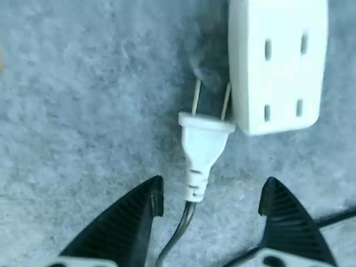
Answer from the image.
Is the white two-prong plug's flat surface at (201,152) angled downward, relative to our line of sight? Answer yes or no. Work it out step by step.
Normal (right, down, forward): (0.01, 0.43, -0.90)
Result: Yes

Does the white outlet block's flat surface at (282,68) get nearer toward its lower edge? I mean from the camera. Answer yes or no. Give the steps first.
Normal (right, down, forward): (0.06, 0.43, -0.90)
Result: No

